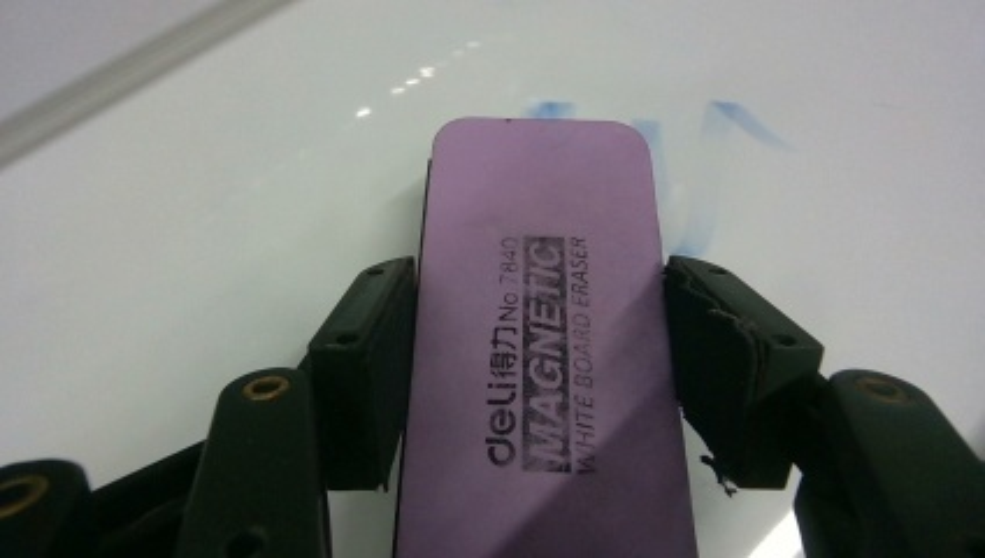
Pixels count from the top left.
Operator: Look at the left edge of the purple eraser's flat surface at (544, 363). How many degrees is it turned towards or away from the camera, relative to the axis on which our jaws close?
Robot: 1° away
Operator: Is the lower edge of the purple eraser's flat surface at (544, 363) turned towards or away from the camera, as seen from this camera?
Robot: towards
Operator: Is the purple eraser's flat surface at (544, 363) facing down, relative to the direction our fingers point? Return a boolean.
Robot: false
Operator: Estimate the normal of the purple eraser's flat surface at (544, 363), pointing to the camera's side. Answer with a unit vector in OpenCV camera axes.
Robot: (-0.01, -0.42, -0.91)
